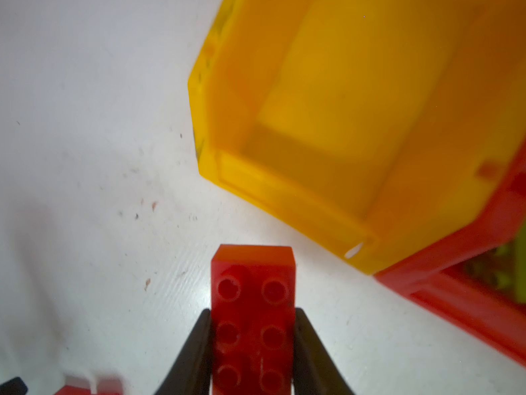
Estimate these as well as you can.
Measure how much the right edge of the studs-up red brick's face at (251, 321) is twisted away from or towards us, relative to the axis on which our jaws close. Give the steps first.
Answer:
Normal (right, down, forward): [0.02, 0.06, -1.00]
Line between the fingertips: [1.00, 0.00, 0.07]
Result: Towards us by 3 deg
